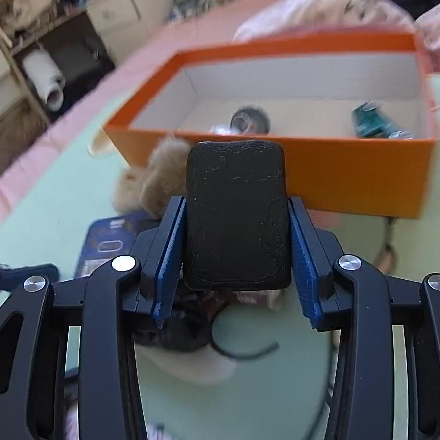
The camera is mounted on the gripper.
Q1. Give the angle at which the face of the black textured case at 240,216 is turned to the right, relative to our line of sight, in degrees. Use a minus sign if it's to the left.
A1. -1

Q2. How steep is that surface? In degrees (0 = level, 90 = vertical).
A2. 26°

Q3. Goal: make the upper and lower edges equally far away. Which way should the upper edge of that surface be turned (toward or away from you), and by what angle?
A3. turn it toward me by 14°

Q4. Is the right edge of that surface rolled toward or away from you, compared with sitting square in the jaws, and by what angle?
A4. toward by 3°

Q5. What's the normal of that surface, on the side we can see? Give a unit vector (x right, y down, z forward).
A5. x=-0.08, y=-0.23, z=-0.97

